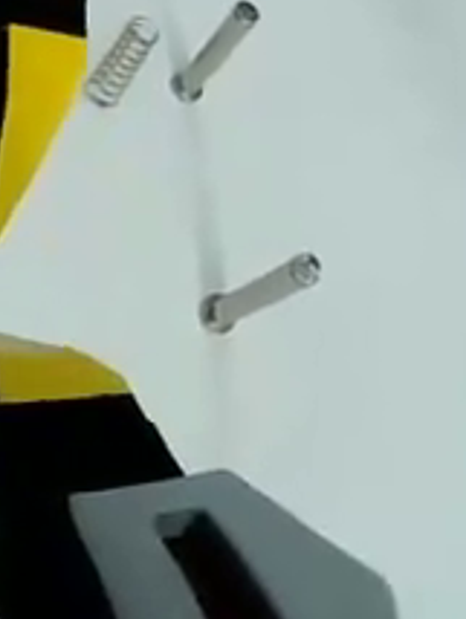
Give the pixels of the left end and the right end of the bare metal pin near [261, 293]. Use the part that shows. [203, 321] and [318, 262]
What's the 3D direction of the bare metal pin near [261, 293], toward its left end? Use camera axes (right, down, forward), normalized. [-0.52, 0.23, 0.82]
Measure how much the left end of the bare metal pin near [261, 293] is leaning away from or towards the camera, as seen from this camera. away by 53 deg
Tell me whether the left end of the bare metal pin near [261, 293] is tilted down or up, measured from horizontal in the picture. down
